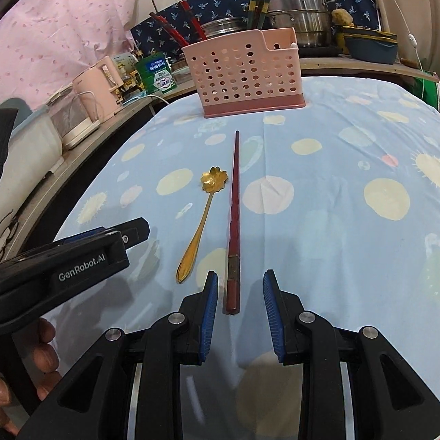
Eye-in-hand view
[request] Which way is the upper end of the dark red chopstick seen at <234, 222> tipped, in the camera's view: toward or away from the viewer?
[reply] away
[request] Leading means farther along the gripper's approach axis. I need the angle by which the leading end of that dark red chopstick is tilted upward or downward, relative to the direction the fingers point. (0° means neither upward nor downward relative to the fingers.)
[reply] 35° up
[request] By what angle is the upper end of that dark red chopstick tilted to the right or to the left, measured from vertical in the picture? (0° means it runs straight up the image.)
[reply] 1° right
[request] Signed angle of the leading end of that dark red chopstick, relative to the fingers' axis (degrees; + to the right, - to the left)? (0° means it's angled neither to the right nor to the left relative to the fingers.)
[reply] 0
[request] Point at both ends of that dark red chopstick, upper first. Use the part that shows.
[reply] <237, 130> and <232, 315>
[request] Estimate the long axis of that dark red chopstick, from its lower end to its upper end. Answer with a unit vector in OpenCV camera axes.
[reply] x=0.06, y=-0.74, z=0.67
